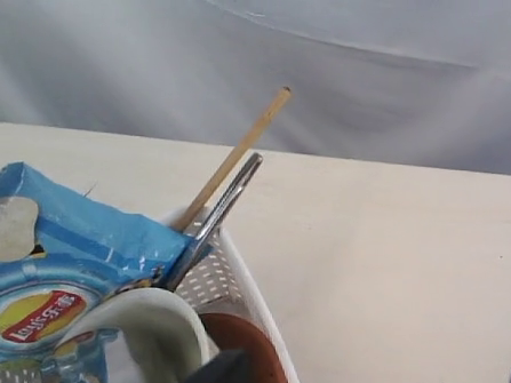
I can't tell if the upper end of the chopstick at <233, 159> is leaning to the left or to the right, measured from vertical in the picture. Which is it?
right
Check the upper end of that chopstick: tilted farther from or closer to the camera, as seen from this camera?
closer
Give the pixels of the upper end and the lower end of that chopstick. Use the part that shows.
<289, 88> and <176, 230>
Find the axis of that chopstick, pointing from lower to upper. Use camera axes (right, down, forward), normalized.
(0.60, -0.73, -0.32)
